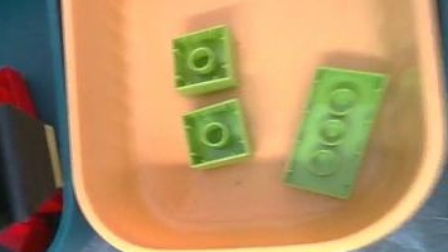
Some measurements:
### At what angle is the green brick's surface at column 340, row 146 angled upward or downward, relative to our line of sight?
up by 8°

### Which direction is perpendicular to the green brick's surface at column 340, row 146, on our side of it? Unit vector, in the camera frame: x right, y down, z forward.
(-0.26, -0.17, -0.95)

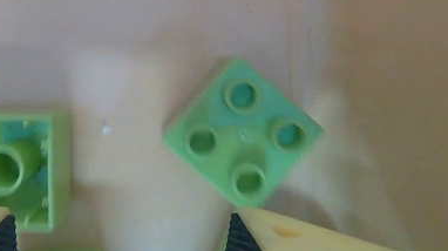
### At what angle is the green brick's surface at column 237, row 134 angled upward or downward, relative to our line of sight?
down by 6°

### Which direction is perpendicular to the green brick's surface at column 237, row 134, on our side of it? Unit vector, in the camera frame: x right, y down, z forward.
(0.13, 0.08, -0.99)

